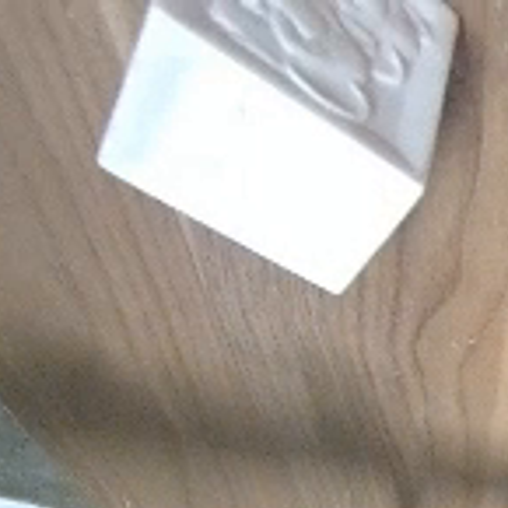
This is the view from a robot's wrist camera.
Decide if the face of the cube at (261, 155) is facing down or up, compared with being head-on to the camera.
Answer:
down
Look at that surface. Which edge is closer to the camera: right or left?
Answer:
right
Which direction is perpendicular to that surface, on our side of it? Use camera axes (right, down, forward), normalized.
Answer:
[-0.24, 0.77, -0.59]
